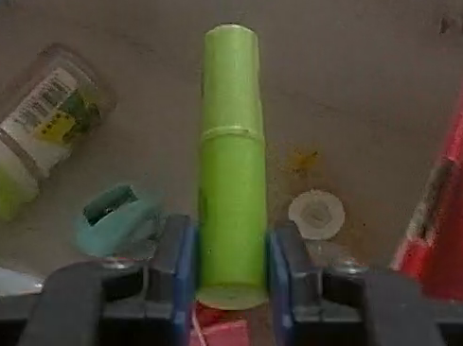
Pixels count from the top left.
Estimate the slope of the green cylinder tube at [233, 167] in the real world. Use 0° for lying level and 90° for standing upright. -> 2°
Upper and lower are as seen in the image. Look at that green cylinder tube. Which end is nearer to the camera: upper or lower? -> Lower
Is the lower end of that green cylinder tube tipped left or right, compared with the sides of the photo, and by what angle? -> Left by 1°
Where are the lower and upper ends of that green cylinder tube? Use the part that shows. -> [231, 311] and [235, 24]
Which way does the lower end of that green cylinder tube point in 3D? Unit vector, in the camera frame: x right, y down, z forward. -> [-0.01, 0.81, -0.58]
